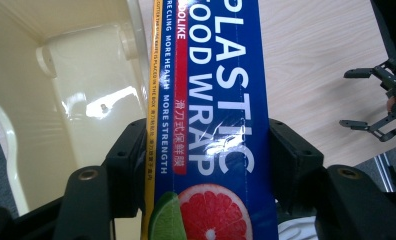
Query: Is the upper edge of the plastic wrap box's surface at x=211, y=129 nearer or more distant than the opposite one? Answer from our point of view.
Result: more distant
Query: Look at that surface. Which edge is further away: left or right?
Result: right
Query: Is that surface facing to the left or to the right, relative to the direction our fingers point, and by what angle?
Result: 6° right
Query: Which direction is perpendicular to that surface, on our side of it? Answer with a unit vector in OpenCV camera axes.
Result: [0.14, -0.27, -0.95]
